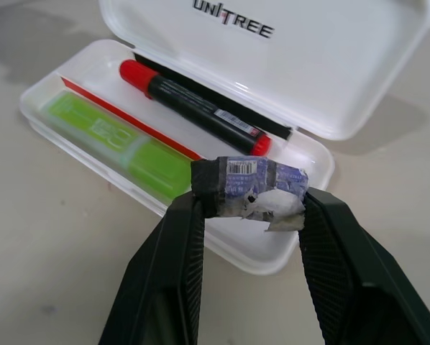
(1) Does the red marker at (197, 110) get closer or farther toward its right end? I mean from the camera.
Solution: Closer.
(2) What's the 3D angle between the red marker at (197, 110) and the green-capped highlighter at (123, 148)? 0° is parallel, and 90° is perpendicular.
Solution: 3 degrees.
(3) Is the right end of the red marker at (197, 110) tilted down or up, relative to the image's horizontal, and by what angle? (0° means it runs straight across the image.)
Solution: 31 degrees down.
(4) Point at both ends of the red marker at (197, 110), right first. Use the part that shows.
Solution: (267, 152) and (121, 64)
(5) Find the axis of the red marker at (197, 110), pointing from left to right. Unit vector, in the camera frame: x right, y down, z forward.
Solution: (0.79, 0.53, -0.31)
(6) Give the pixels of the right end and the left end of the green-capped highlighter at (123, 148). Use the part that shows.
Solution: (187, 188) and (49, 100)
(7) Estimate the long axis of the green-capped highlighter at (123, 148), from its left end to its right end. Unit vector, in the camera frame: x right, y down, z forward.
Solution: (0.81, 0.48, -0.32)
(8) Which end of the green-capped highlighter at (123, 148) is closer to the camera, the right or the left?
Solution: Right.
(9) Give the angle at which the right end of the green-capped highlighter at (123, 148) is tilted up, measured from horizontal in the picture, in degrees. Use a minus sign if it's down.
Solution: -33
